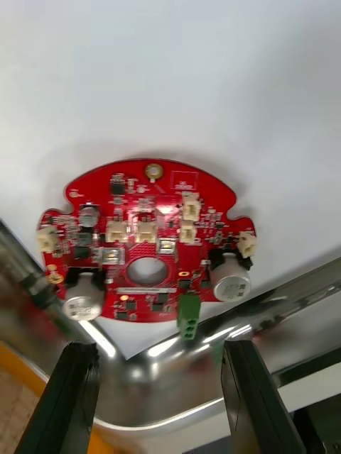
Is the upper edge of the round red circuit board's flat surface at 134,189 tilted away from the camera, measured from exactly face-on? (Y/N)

N

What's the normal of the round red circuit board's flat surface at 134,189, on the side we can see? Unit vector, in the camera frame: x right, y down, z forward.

x=0.08, y=0.57, z=-0.82

